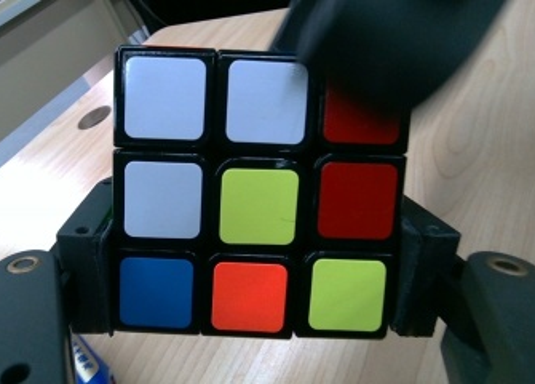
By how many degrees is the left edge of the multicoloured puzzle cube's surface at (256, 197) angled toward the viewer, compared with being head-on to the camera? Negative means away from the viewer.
6
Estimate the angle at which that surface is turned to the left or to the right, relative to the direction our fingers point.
3 degrees to the left
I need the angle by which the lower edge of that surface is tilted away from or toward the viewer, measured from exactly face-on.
7 degrees away from the viewer
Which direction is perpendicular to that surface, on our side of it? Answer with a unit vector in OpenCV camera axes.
x=0.13, y=0.10, z=-0.99
